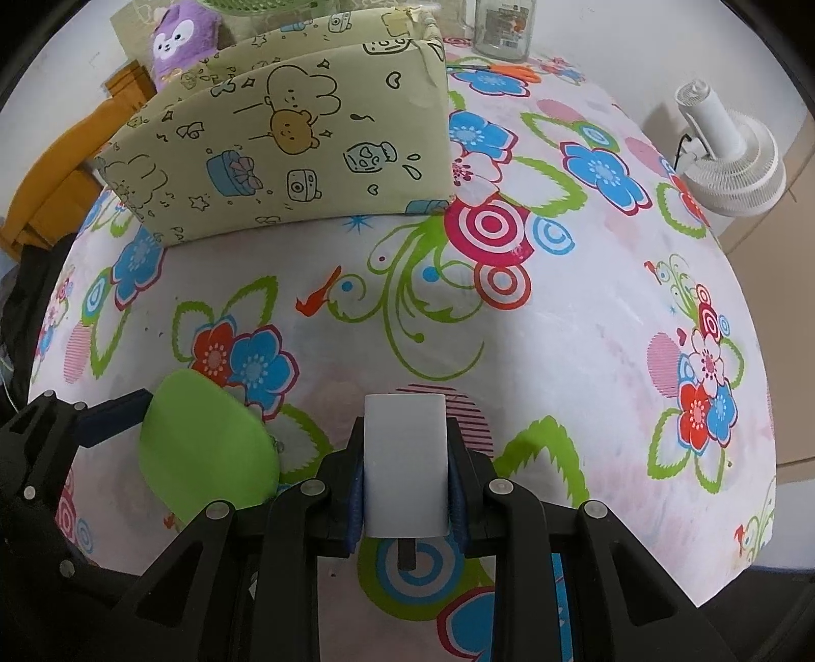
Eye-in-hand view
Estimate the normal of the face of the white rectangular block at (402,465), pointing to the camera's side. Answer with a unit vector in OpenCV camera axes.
[-0.11, -0.38, -0.92]

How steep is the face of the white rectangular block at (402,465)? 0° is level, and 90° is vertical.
4 deg

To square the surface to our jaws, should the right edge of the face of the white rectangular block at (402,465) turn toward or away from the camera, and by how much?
turn it 7 deg away from the camera

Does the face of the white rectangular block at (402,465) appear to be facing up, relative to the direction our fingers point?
yes

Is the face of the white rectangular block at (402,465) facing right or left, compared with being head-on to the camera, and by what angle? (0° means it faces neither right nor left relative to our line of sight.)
7 deg left

